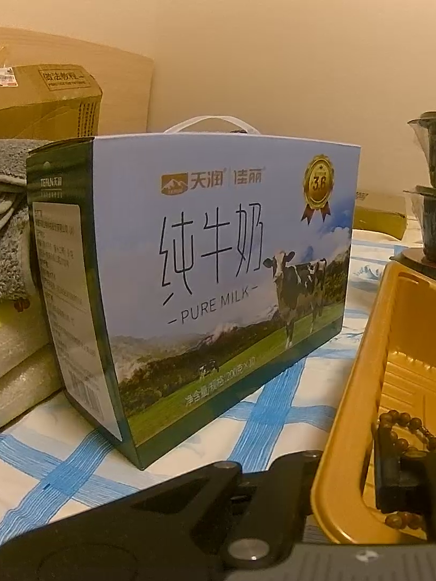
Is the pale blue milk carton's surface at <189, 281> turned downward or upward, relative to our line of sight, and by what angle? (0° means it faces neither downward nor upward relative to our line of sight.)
Downward by 15°

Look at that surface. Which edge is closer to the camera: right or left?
The left edge

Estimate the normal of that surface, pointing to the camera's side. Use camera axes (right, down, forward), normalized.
[0.68, 0.22, -0.69]

